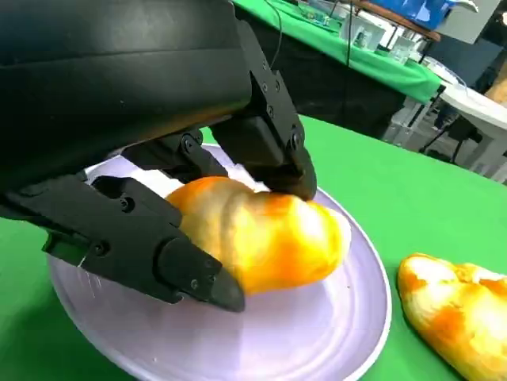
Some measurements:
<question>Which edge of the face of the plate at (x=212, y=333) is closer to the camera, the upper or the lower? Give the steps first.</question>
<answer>Normal (right, down, forward): (0.32, -0.78, -0.54)
Result: The lower edge</answer>
